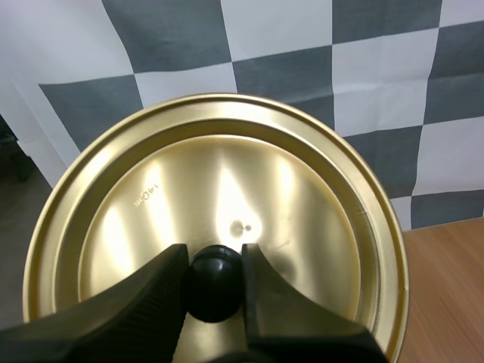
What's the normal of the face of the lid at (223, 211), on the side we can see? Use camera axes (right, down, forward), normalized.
x=0.00, y=-0.15, z=-0.99
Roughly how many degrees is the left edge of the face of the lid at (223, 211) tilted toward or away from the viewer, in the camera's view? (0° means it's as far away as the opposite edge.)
4° away.
